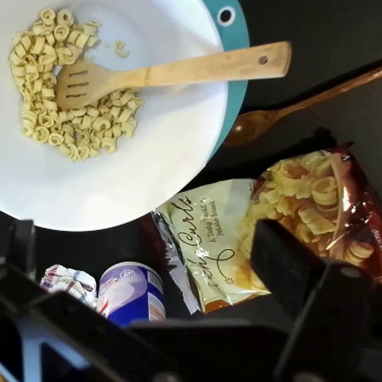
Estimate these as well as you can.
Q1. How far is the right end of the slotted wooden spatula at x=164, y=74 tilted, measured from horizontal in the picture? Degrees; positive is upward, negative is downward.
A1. 7

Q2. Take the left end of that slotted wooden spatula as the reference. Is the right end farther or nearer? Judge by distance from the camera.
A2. Nearer.

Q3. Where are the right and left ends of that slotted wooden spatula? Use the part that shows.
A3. x=290, y=58 and x=54, y=87

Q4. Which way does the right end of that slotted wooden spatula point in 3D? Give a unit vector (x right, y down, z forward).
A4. (0.79, 0.14, -0.59)

